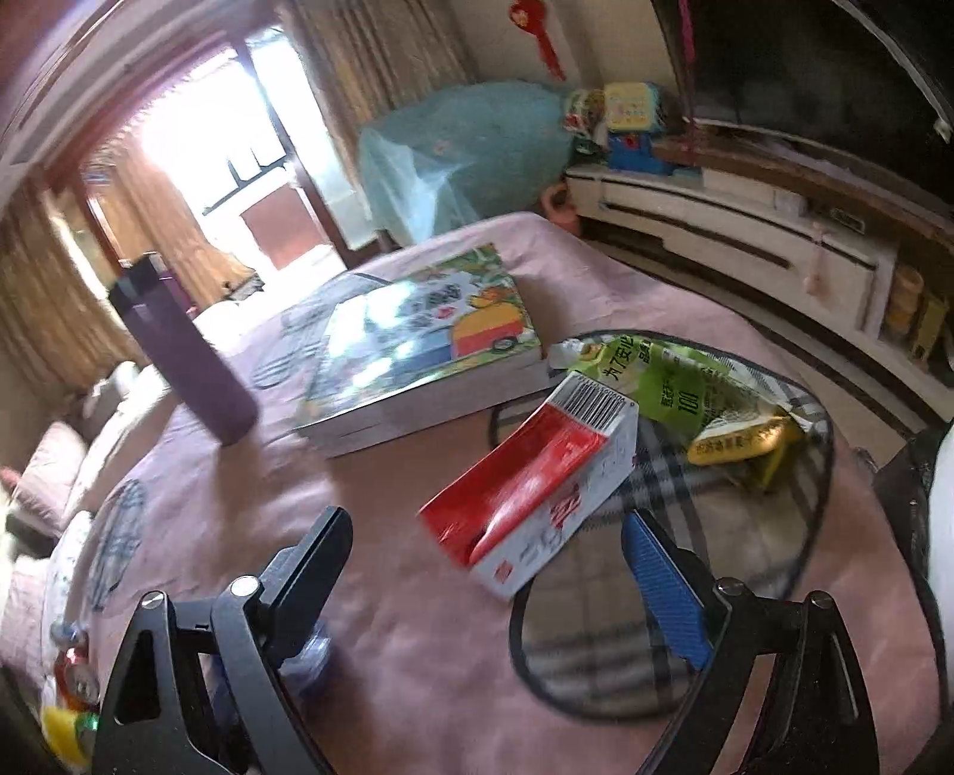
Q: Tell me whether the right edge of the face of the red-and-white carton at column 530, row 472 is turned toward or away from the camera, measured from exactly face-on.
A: toward
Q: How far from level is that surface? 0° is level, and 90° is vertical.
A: 6 degrees
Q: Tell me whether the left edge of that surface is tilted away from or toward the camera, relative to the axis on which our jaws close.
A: away
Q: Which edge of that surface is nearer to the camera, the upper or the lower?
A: the lower edge
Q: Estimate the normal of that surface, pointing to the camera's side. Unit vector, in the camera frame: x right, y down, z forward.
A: (-0.38, -0.72, -0.59)
